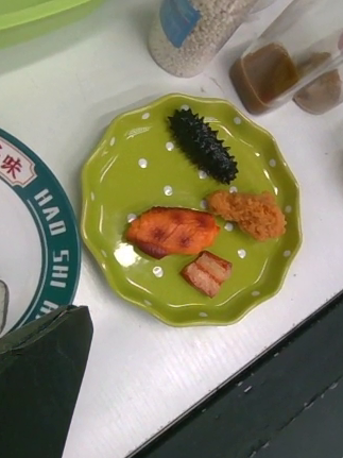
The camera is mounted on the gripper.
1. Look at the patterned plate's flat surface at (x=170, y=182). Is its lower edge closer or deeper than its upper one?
Closer.
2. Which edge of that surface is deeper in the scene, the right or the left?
The right edge.
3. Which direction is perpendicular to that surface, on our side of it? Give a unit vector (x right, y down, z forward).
x=0.30, y=-0.13, z=-0.95
